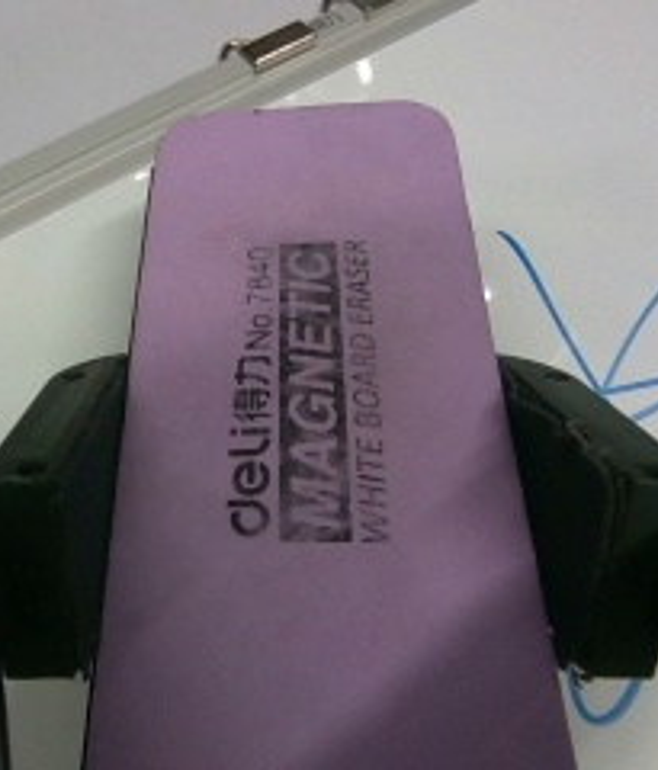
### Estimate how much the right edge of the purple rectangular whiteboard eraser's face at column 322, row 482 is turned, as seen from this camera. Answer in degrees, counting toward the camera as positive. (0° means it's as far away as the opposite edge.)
-3

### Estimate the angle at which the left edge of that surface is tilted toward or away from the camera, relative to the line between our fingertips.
away by 3°

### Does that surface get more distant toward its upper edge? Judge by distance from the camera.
yep

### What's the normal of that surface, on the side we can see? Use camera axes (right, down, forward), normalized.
(0.06, -0.44, -0.89)

